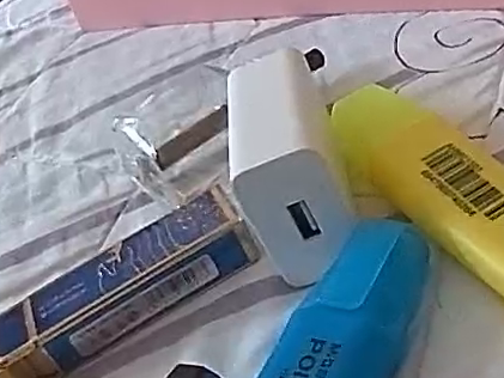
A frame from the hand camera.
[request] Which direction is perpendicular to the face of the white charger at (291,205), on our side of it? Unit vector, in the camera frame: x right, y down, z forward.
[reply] [-0.05, 0.58, -0.82]
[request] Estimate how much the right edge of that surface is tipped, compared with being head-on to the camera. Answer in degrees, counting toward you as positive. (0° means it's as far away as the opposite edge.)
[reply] 0
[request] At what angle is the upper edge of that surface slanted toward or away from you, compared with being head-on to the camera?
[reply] Toward by 36 degrees.
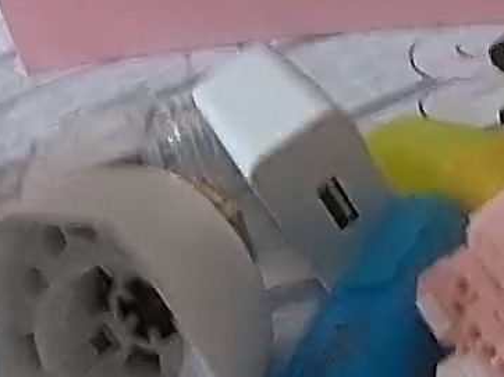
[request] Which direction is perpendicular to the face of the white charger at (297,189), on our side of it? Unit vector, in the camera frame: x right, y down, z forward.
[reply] [0.16, 0.41, -0.90]
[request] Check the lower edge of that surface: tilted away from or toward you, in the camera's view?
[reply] Away.
